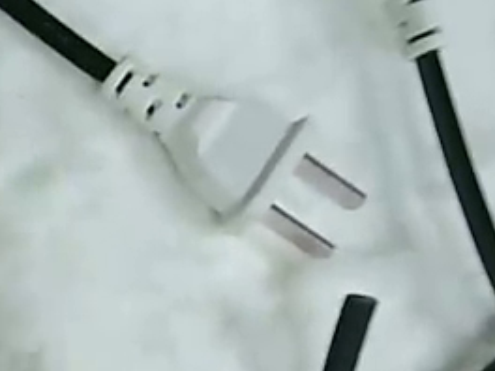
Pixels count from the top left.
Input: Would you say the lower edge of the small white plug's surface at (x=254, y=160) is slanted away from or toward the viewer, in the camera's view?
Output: Toward.
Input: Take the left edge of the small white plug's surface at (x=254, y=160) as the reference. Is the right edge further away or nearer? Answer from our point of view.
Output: Further away.
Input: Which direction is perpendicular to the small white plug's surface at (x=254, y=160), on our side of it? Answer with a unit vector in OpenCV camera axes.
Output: (0.50, -0.21, -0.84)
